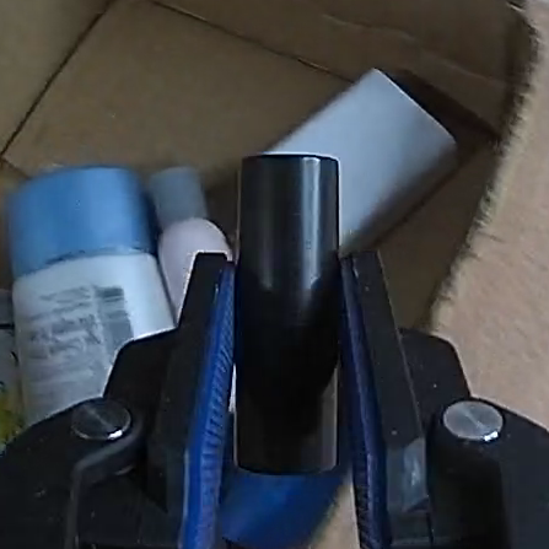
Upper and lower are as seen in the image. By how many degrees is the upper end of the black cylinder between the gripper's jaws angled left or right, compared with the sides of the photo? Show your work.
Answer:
Ends: upper (293, 155); lower (281, 474)
Result: Right by 2°
